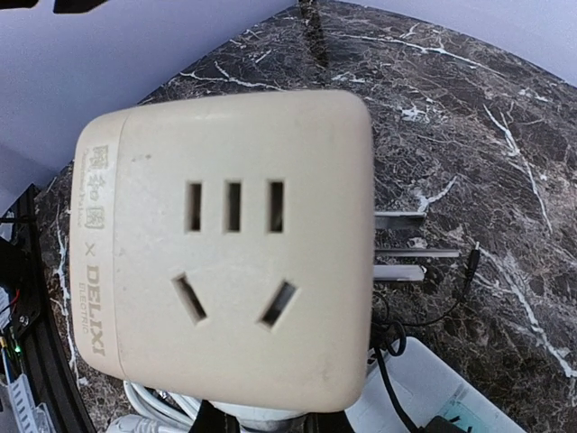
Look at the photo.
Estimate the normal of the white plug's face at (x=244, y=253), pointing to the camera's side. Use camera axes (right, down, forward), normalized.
(-0.11, -0.10, -0.99)
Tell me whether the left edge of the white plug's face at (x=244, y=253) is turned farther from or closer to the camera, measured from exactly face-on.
farther
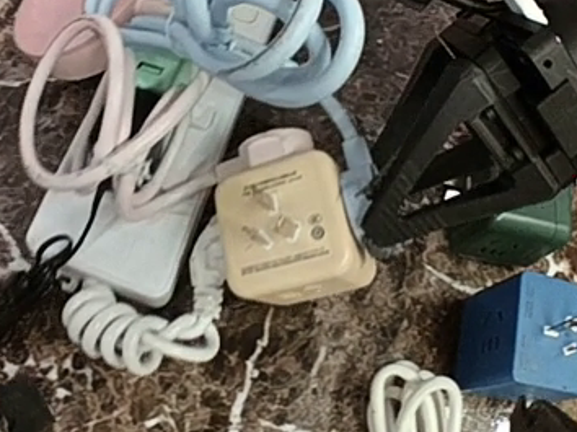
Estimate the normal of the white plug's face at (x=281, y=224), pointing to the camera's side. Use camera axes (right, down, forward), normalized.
(-0.28, -0.18, -0.94)
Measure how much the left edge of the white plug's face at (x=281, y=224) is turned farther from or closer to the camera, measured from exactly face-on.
17° farther
